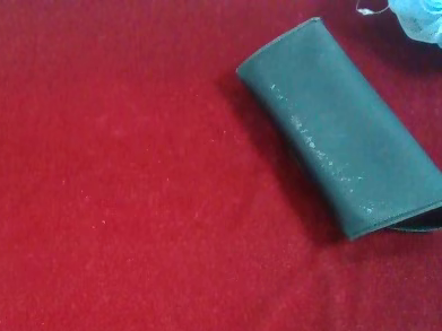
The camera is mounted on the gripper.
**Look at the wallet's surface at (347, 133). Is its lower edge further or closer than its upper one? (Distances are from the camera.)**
closer

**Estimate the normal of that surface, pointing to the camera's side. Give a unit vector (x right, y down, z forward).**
[-0.07, -0.60, -0.80]

